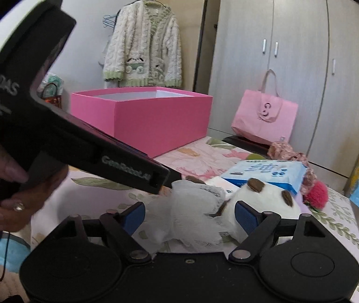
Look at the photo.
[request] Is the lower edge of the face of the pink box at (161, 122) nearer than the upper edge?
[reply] no
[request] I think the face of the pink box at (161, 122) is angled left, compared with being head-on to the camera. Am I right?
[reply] no
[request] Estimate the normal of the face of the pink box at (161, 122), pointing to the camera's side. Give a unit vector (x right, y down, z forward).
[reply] (0.79, 0.34, -0.52)
